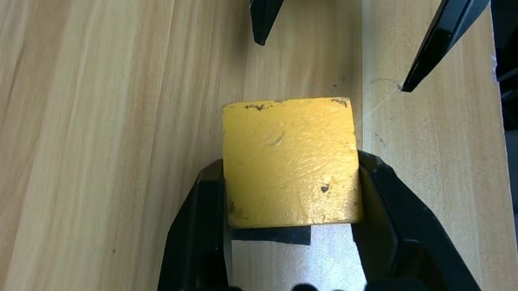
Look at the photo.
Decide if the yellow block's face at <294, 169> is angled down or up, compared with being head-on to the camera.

Up.

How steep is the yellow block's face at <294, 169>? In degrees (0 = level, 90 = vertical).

3 degrees.

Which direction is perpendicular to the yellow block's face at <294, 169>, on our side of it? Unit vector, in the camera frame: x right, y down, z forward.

[-0.04, -0.29, -0.96]

